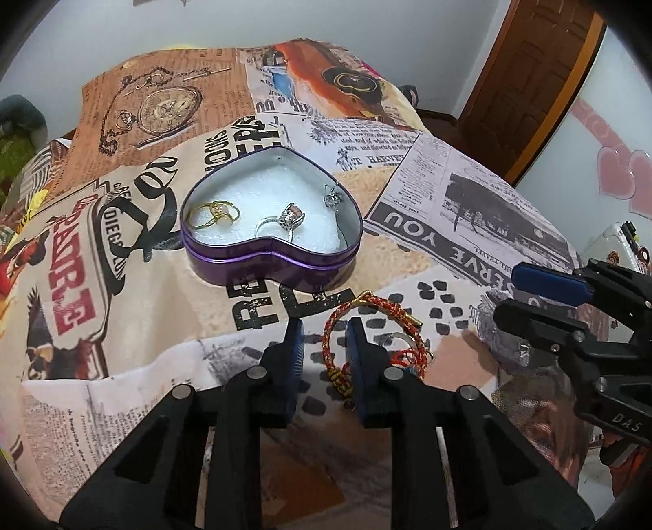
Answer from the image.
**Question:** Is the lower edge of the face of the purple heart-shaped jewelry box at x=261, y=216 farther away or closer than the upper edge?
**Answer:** Closer

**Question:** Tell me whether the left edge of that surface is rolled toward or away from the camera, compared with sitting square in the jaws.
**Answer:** Toward

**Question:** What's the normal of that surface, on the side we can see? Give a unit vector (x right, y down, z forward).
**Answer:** [0.20, -0.57, -0.80]

